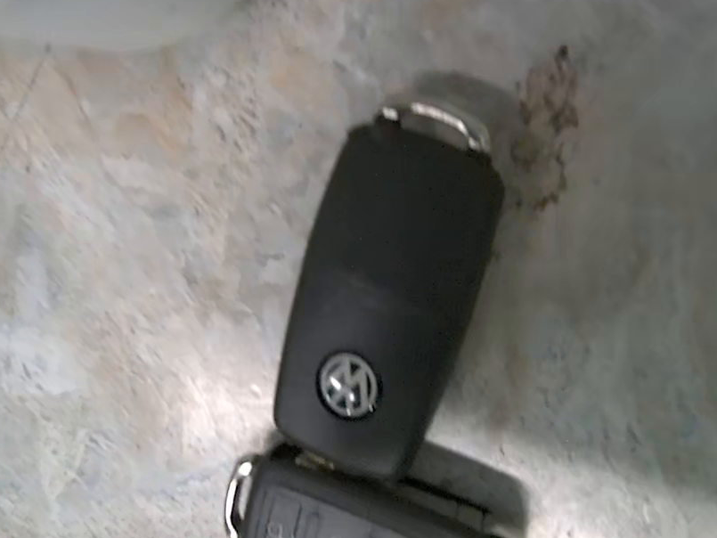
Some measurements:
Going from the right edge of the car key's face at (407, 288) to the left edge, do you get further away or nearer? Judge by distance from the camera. further away
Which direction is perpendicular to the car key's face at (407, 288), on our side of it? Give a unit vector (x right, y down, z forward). x=-0.24, y=0.07, z=-0.97
